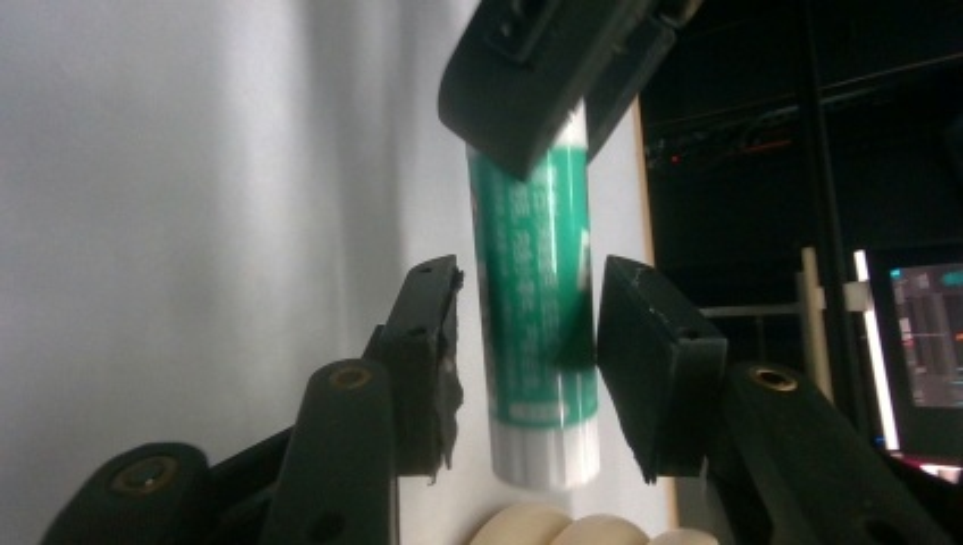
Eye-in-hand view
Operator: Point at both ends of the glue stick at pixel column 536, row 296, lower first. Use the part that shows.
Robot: column 541, row 489 and column 532, row 110
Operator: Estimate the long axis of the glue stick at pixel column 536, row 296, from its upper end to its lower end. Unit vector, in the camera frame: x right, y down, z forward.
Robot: [0.05, 0.97, 0.24]
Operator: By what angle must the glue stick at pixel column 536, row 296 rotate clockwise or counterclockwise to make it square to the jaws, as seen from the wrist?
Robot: turn it 3 degrees clockwise
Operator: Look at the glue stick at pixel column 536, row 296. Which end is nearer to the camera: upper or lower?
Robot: upper
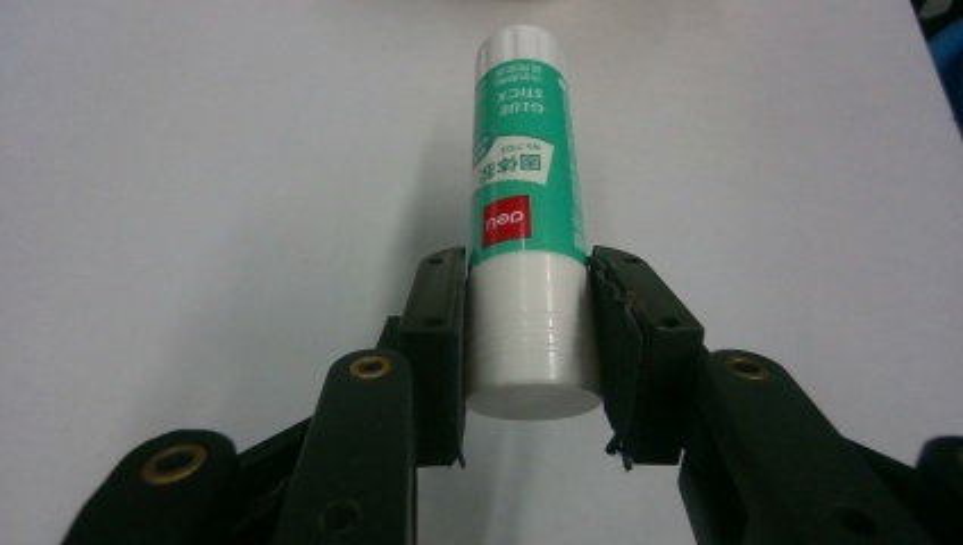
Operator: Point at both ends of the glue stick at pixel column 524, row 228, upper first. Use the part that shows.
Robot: column 519, row 26 and column 529, row 418
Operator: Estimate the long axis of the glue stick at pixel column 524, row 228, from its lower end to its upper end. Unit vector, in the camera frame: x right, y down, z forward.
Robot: [0.02, -0.88, 0.48]
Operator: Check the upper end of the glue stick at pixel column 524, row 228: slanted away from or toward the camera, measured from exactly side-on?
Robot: away
